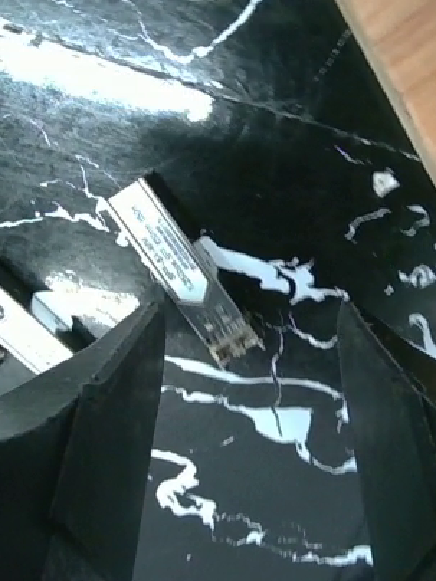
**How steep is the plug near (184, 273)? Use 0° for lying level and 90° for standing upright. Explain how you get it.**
Ends: upper (122, 189); lower (245, 356)
Axis, lower to upper (right, down, forward): (-0.57, -0.79, -0.22)
Up: (-0.05, 0.38, -0.92)
Result: 4 degrees.

